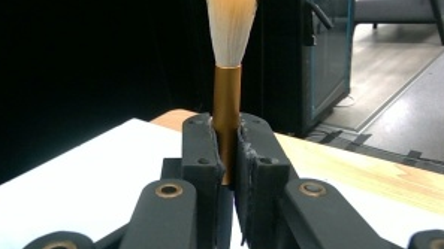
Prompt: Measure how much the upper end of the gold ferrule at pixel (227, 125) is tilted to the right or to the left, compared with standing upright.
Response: 5 degrees right.

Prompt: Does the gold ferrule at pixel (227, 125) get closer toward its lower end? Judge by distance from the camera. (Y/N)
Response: N

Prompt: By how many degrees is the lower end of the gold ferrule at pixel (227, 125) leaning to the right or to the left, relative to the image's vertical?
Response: 1 degree right.

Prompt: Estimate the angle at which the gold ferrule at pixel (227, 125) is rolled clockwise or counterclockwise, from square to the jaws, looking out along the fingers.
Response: 2 degrees CCW.

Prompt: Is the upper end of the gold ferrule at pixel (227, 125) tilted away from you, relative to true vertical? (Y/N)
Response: Y

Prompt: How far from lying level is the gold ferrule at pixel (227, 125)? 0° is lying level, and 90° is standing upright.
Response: 74 degrees.

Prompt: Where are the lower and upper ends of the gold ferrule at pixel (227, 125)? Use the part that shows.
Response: (227, 184) and (226, 66)

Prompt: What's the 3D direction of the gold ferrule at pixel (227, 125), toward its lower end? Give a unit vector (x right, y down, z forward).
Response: x=0.02, y=0.98, z=0.18

